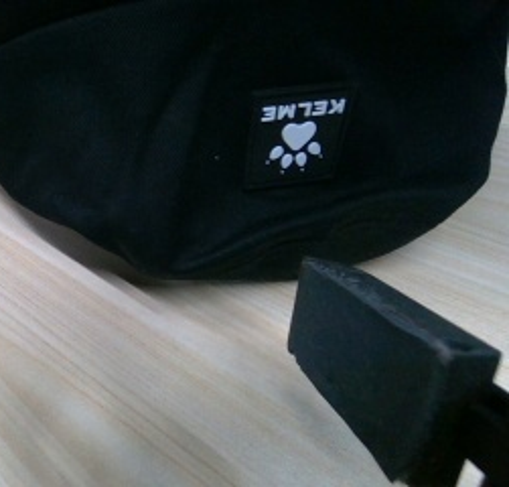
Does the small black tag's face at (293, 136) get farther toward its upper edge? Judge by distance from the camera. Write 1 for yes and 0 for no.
0
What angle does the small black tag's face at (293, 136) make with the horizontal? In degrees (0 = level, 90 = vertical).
76 deg
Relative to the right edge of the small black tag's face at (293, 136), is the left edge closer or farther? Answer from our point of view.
closer
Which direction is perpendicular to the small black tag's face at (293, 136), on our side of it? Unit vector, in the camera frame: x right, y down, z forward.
(0.44, 0.51, -0.74)
